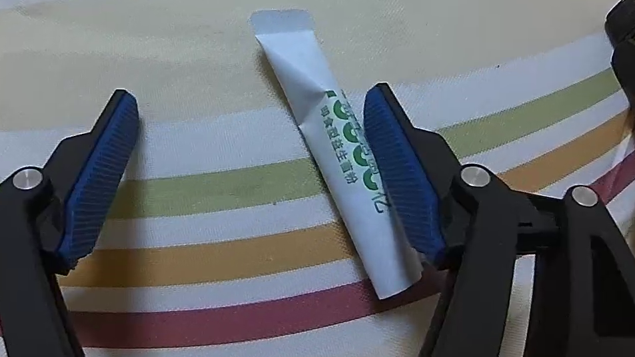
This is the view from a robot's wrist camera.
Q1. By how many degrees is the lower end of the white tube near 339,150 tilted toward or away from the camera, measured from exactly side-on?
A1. toward by 8 degrees

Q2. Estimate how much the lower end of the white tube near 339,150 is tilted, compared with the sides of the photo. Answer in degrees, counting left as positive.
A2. -24

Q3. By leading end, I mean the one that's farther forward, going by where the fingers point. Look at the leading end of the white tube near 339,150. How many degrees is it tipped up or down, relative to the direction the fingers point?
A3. up by 40 degrees

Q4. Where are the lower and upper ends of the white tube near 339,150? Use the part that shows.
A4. 401,293 and 272,4

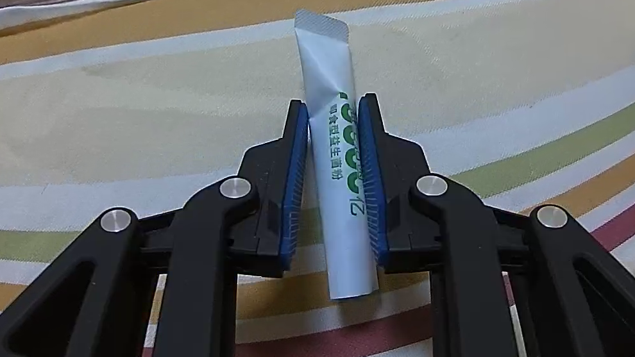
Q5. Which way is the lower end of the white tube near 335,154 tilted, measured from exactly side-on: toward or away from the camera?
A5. toward

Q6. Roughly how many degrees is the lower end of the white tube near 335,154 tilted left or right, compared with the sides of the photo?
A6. right by 7 degrees

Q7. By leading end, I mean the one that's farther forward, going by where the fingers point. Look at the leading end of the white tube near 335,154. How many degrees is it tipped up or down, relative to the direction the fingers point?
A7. up by 36 degrees

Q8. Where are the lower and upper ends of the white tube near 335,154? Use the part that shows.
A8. 354,297 and 317,8

